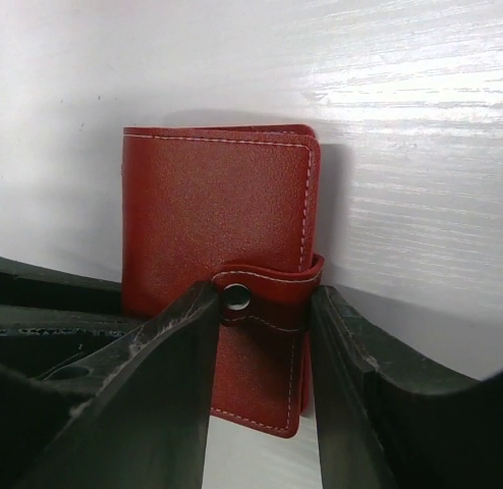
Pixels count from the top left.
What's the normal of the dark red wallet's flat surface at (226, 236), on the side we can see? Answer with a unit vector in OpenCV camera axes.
x=-0.38, y=0.21, z=-0.90
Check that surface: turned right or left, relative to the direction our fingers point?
left
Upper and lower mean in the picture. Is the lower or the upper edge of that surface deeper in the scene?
lower
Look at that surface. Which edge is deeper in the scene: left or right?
left
